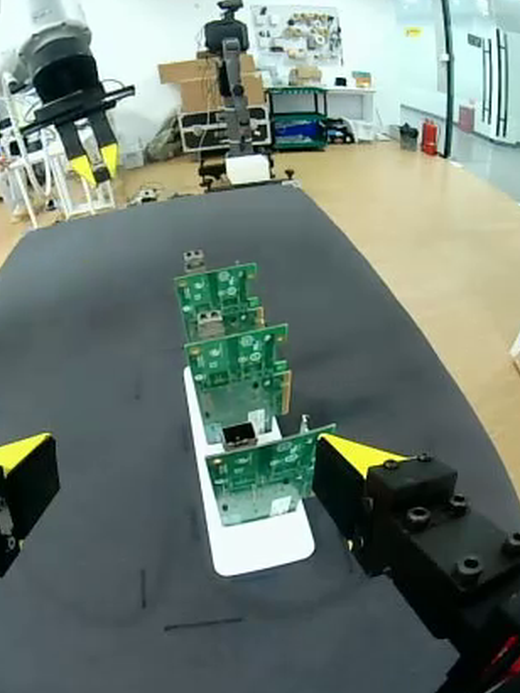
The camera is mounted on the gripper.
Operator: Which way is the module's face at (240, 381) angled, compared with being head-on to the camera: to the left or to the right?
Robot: to the right
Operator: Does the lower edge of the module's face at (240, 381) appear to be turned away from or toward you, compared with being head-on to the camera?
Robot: away from me
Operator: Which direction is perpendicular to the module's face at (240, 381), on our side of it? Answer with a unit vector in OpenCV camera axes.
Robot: (0.26, 0.68, -0.69)
